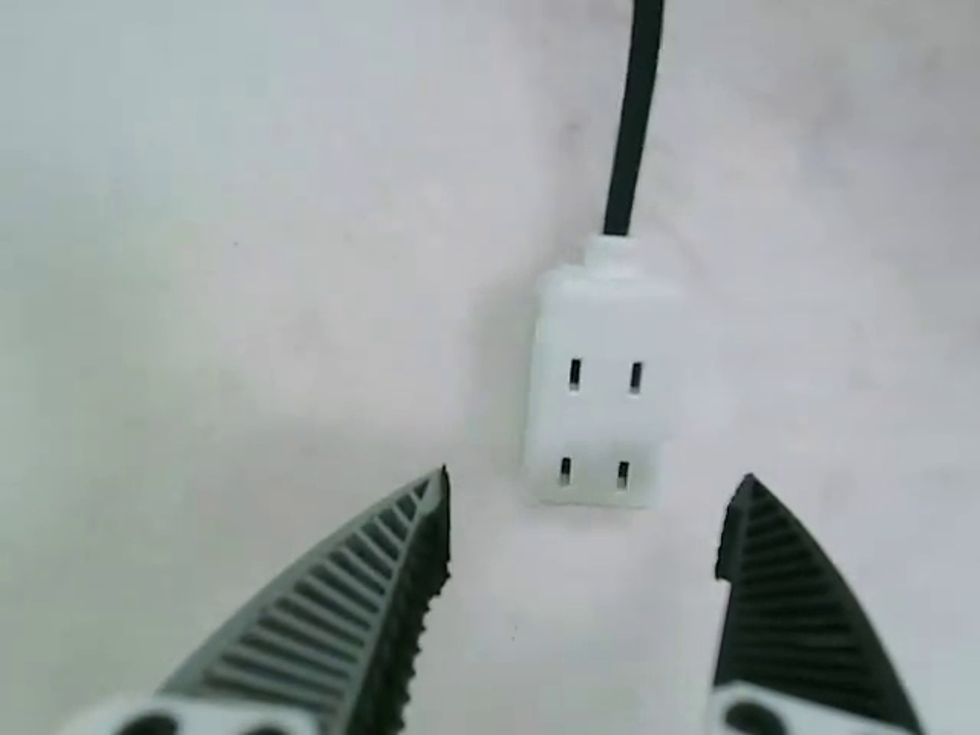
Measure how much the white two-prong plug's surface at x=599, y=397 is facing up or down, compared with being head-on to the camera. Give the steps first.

Normal (right, down, forward): [-0.10, 0.26, -0.96]
Result: down by 17 degrees

